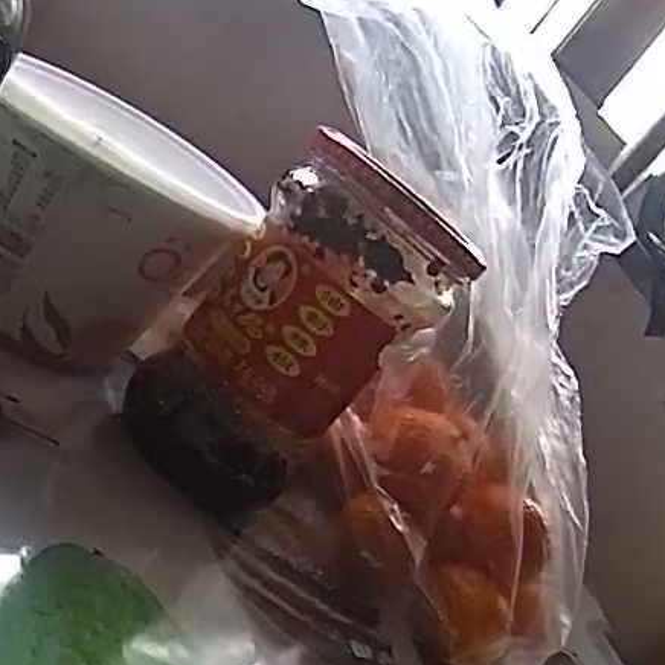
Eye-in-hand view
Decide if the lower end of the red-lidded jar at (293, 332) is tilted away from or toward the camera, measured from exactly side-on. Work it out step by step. Ends: lower (174, 485); upper (406, 183)
Axis, upper to lower (right, down, forward): x=-0.62, y=0.76, z=0.19
Result: away from the camera
